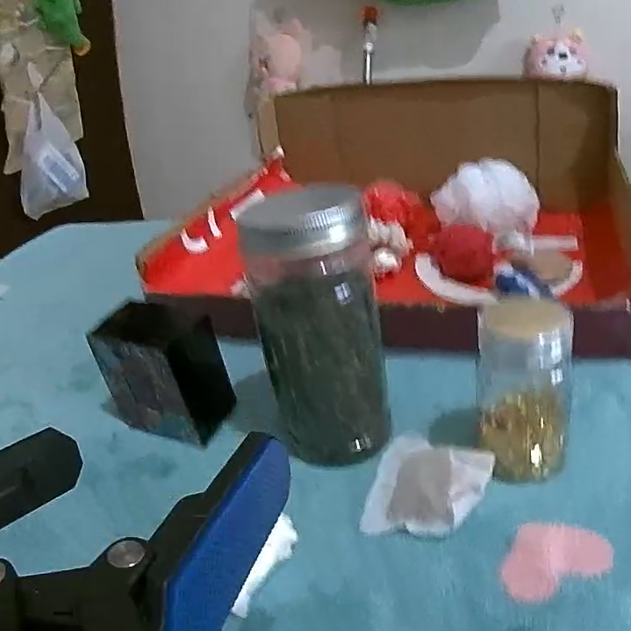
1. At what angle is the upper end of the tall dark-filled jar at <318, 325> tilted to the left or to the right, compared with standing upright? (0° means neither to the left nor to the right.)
right by 4°
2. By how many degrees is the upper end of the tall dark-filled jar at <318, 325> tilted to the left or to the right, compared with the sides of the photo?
left by 7°
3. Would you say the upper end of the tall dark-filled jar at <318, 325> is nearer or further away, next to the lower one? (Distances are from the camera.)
nearer
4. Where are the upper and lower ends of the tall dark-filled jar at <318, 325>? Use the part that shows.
<303, 182> and <340, 467>
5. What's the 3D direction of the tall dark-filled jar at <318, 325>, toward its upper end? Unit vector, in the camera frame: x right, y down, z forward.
[-0.11, -0.89, -0.45]
